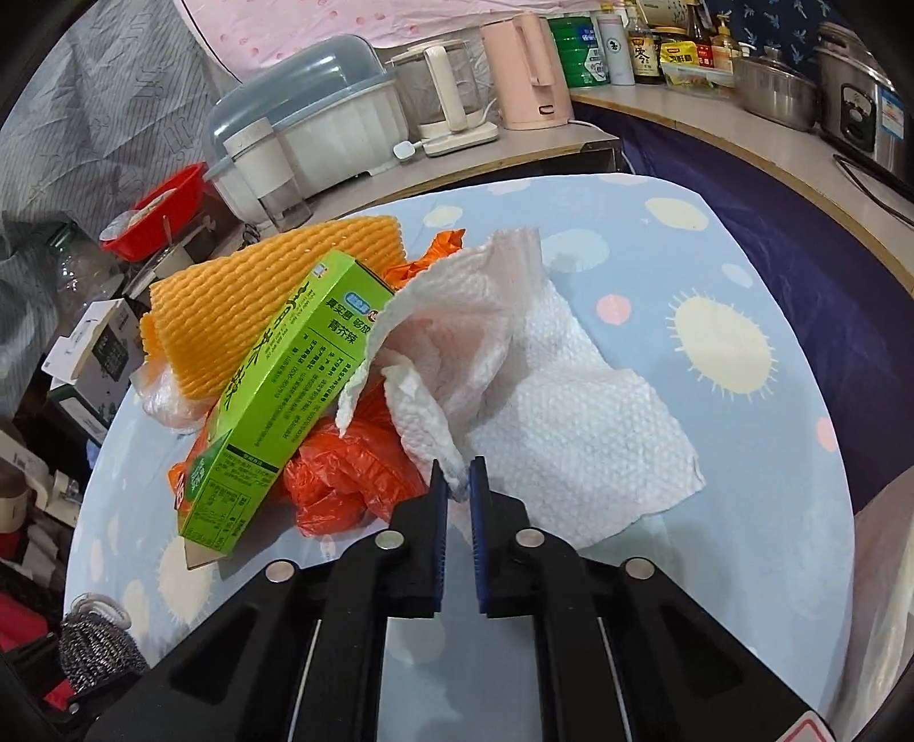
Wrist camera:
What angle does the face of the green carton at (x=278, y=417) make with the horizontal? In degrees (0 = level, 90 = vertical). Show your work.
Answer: Normal (right, down, forward): x=0.48, y=0.39, z=-0.78
Up: x=-0.26, y=-0.60, z=-0.76
Result: 76 degrees
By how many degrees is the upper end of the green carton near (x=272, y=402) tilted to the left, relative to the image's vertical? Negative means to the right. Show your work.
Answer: Ends: upper (x=363, y=266); lower (x=201, y=548)
Result: -30
